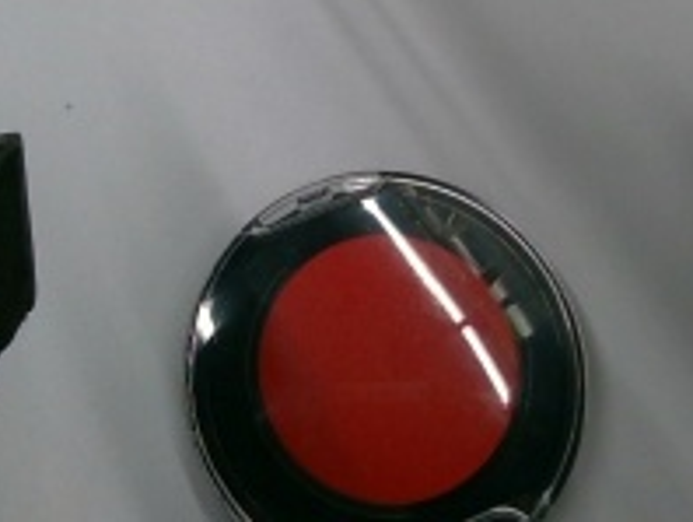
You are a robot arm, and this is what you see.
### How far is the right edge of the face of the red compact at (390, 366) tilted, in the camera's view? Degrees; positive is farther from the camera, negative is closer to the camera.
3

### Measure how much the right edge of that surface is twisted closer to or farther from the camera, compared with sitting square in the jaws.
2 degrees closer.

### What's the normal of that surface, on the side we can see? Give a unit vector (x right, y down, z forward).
x=0.01, y=-0.21, z=-0.98

